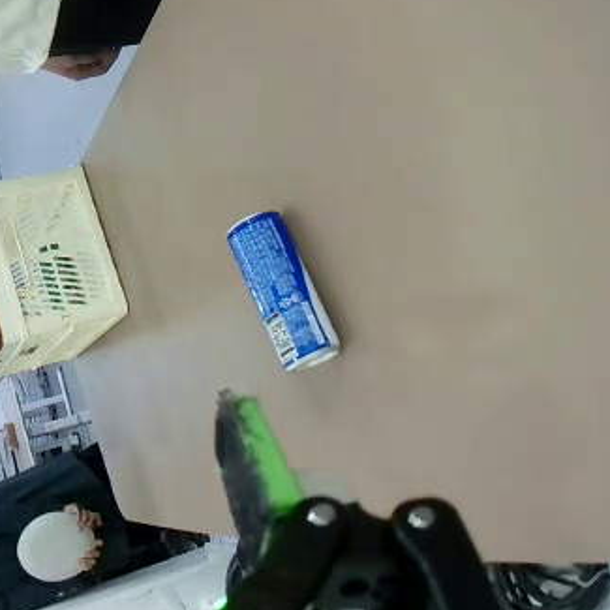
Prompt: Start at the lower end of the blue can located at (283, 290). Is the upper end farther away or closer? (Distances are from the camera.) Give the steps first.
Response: Ends: upper (248, 217); lower (316, 365)
Axis, lower to upper (right, down, forward): [-0.42, -0.89, 0.21]
Result: Farther away.

